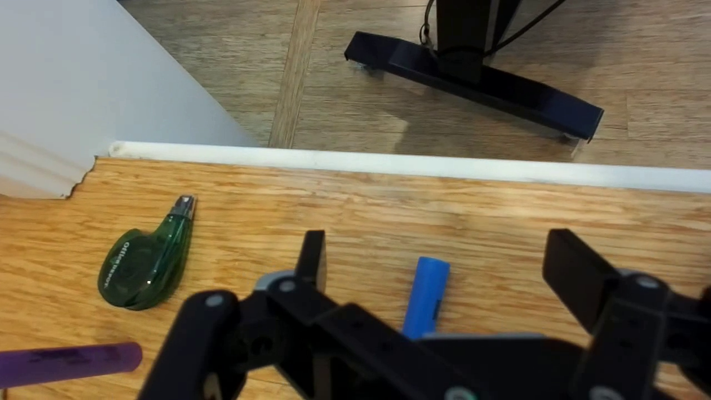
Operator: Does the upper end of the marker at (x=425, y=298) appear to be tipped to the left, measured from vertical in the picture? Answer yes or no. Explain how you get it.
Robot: Ends: upper (x=436, y=258); lower (x=413, y=340)
Result: No
